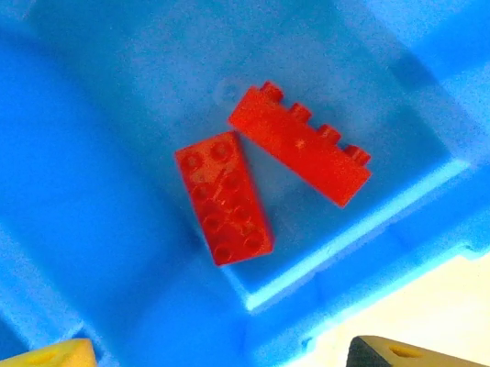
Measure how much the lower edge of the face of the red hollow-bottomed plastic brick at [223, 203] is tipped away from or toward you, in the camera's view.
8° away
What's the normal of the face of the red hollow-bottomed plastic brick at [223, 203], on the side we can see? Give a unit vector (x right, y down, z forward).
x=-0.05, y=0.08, z=-1.00
